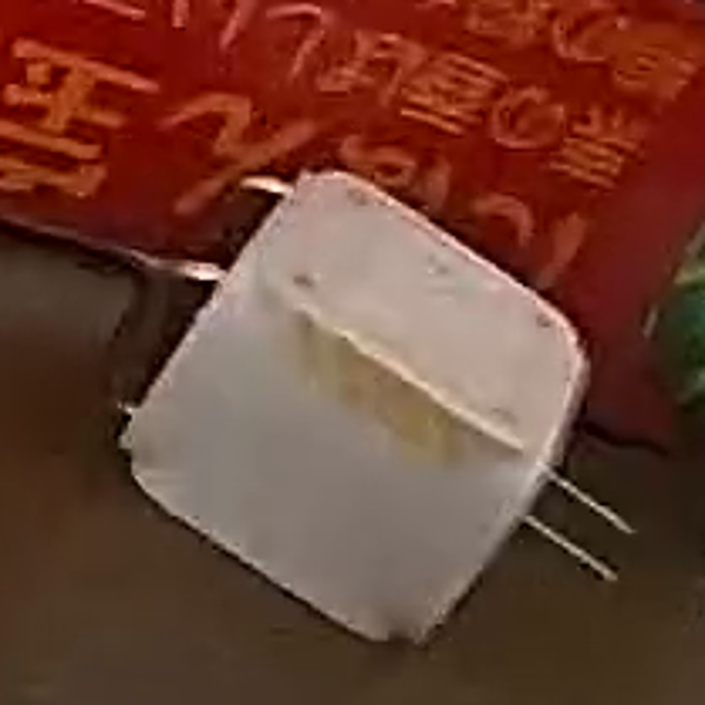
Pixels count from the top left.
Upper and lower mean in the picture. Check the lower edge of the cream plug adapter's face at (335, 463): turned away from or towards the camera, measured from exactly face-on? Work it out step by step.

Normal (right, down, forward): [-0.21, 0.39, -0.90]
Result: Away from the camera.

